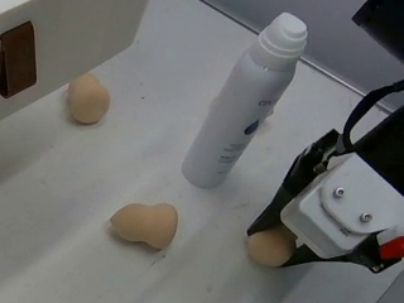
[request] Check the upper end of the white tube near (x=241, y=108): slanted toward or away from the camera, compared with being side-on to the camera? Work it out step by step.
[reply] Ends: upper (x=298, y=17); lower (x=193, y=184)
Axis, lower to upper (right, down, forward): (0.38, -0.69, -0.62)
Result: Toward
